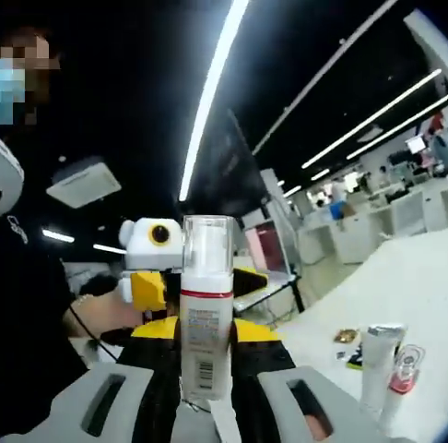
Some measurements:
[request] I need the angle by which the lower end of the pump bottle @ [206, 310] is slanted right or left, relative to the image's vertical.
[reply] 3 degrees left
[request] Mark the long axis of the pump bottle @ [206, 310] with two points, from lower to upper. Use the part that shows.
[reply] [201, 404] and [210, 215]
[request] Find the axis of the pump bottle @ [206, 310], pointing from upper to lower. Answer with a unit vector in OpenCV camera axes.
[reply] x=-0.03, y=0.98, z=-0.20
